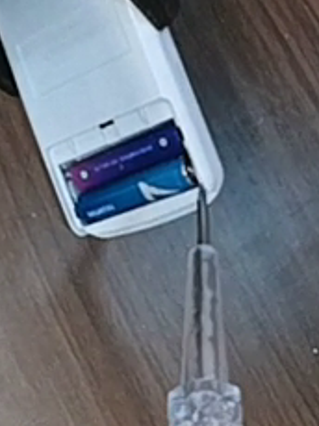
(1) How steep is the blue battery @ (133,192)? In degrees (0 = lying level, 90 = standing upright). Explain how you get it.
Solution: Ends: right (190,171); left (76,213)
Axis, left to right (right, down, forward): (0.83, -0.29, -0.47)
Up: (0.09, 0.00, -1.00)
Result: 33 degrees
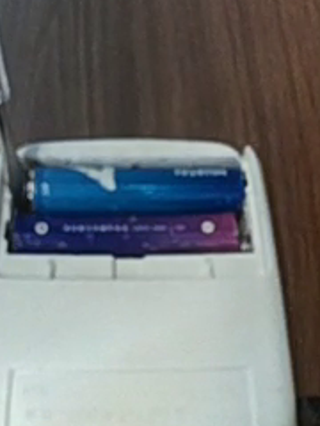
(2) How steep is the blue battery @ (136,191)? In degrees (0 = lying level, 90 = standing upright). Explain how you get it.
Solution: Ends: right (244,187); left (27,193)
Axis, left to right (right, down, forward): (1.00, -0.04, 0.09)
Up: (-0.69, -0.25, -0.68)
Result: 48 degrees
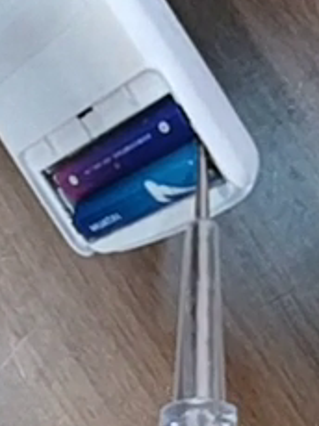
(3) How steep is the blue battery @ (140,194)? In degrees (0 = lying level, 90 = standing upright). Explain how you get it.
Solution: Ends: right (204,158); left (77,229)
Axis, left to right (right, down, forward): (0.70, -0.36, -0.62)
Up: (-0.02, 0.09, -1.00)
Result: 35 degrees
